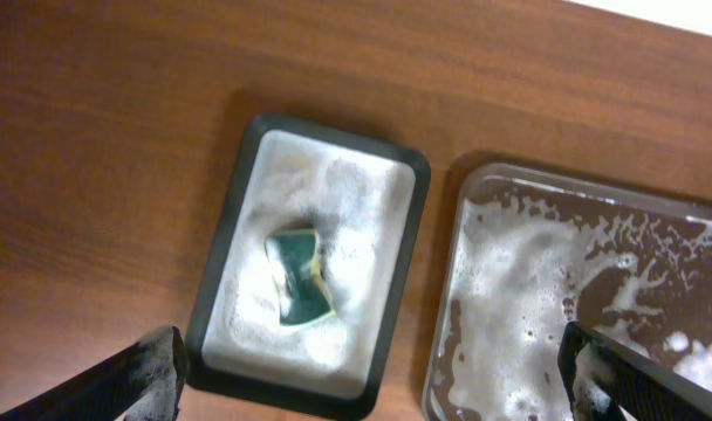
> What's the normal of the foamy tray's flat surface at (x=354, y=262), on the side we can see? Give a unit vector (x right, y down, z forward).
(0.04, -0.08, -1.00)
